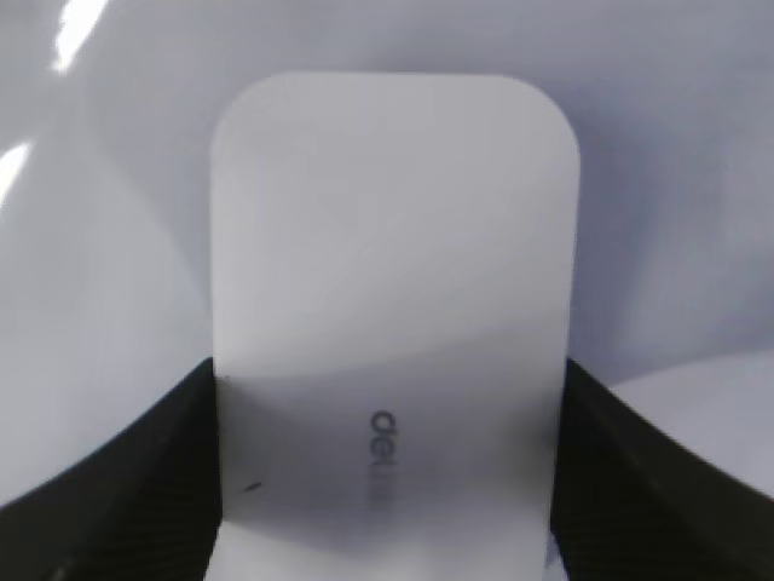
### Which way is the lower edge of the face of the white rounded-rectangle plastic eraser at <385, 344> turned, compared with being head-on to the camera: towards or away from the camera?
away from the camera

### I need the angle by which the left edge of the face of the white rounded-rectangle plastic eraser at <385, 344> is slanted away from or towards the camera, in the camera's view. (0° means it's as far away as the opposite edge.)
away from the camera by 1°

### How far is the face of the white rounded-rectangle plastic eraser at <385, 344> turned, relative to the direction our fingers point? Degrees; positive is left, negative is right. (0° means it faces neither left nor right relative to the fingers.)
2

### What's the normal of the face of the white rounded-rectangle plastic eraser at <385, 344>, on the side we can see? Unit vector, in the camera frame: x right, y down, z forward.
x=-0.02, y=0.24, z=-0.97

